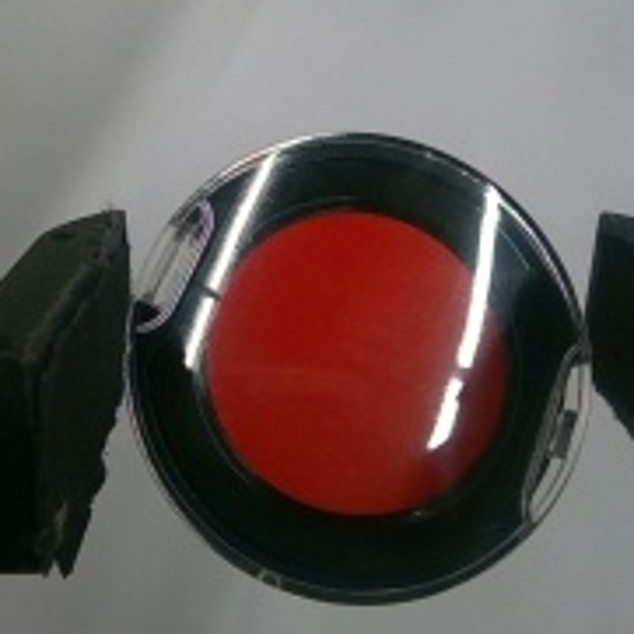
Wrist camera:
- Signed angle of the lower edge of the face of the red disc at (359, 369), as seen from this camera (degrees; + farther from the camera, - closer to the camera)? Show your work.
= Normal (right, down, forward): (0.12, -0.21, -0.97)
Result: -8
